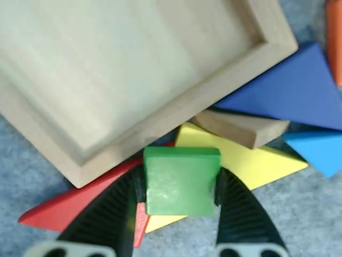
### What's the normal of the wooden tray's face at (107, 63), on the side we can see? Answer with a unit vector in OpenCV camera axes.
x=0.00, y=0.39, z=-0.92

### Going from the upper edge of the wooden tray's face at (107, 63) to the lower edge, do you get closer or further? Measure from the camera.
further

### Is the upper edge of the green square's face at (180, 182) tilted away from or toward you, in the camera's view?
toward

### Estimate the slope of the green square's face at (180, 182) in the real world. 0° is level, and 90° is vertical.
5°

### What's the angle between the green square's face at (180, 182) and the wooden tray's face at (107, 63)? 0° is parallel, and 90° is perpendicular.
4°

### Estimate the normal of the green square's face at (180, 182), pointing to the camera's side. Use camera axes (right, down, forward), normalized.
x=-0.03, y=0.33, z=-0.94

